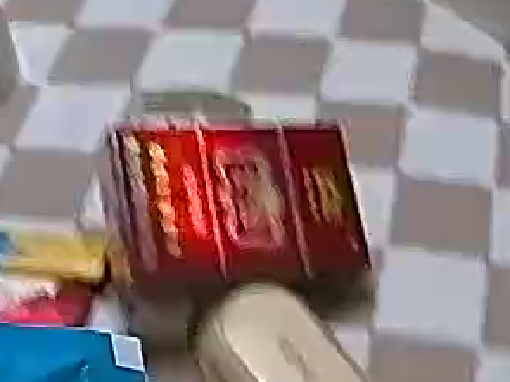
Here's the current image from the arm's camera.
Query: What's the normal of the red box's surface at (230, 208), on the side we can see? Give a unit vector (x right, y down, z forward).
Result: [0.36, -0.38, -0.85]
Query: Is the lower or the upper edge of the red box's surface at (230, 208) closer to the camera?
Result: the lower edge
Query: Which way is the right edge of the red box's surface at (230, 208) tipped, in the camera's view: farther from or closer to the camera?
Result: farther from the camera
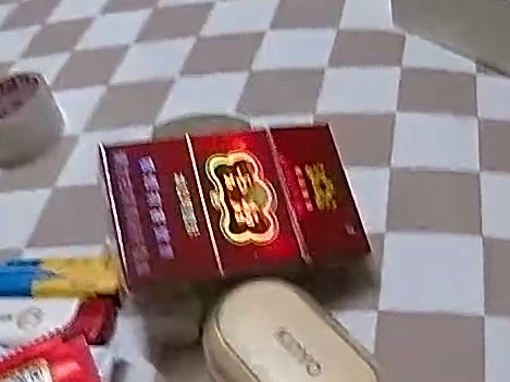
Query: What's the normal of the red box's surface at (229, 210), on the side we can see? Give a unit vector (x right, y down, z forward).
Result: [0.23, -0.46, -0.86]
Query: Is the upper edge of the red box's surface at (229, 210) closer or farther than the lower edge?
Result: farther
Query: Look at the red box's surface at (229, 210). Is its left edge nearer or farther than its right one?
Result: nearer
